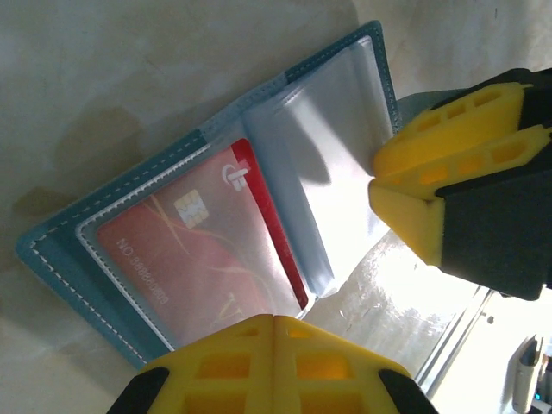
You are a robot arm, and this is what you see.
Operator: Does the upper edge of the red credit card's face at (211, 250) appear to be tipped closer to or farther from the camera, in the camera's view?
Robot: Closer
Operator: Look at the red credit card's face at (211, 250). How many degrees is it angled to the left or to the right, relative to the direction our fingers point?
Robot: 37° right
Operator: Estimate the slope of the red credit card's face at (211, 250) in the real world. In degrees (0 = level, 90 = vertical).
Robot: 2°
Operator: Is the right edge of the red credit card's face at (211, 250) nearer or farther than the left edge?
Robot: Farther
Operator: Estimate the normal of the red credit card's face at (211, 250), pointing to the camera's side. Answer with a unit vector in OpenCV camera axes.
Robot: x=0.61, y=0.24, z=-0.75
